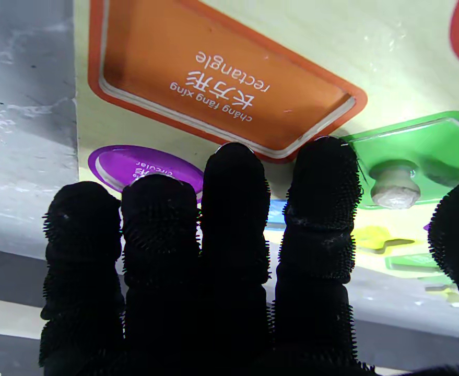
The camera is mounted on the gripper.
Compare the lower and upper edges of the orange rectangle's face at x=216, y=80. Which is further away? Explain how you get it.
Normal (right, down, forward): [-0.12, 0.89, -0.44]
Result: the lower edge
